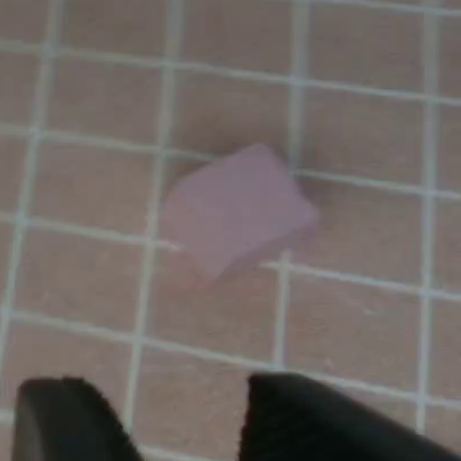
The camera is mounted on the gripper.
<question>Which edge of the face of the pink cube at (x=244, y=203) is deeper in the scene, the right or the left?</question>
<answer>the right edge</answer>
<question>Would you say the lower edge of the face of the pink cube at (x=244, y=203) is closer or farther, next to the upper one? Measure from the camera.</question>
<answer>closer</answer>
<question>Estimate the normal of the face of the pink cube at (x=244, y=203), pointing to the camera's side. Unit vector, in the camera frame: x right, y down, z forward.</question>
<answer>x=0.22, y=-0.33, z=-0.92</answer>
